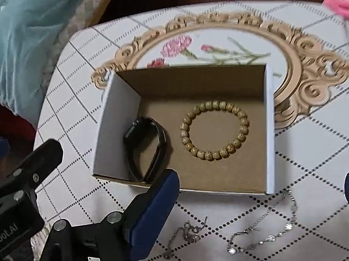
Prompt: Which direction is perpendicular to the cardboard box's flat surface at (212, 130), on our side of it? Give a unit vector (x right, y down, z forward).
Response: (-0.38, -0.25, -0.89)

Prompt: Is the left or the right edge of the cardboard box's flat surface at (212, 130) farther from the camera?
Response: Left

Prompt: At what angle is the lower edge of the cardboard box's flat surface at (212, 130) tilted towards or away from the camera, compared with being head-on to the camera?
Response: 15° towards

